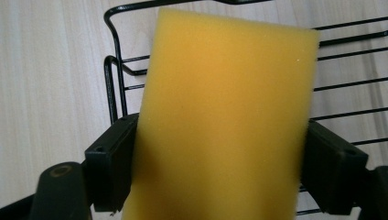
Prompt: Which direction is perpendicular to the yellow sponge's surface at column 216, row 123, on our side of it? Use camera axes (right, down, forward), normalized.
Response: (-0.04, 0.07, -1.00)

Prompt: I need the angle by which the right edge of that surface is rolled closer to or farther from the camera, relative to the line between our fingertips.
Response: Closer by 3 deg

